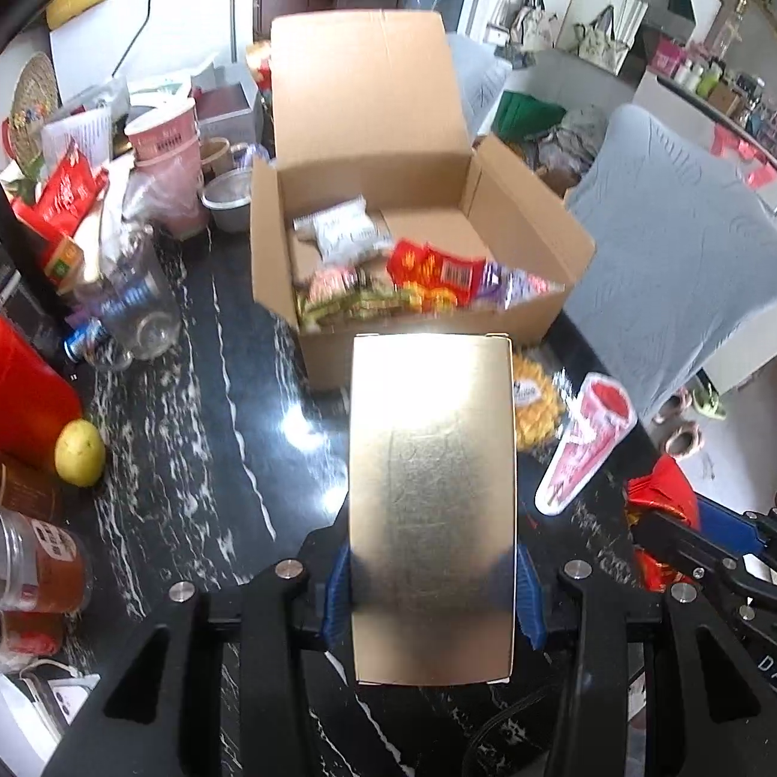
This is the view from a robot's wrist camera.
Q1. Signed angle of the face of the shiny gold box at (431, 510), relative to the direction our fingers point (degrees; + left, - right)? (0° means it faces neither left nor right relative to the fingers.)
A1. -1

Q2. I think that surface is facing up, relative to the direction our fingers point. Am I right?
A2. Yes

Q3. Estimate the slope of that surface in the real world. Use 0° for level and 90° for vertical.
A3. 16°

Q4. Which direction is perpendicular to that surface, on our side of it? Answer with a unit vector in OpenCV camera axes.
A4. (-0.08, -0.22, -0.97)

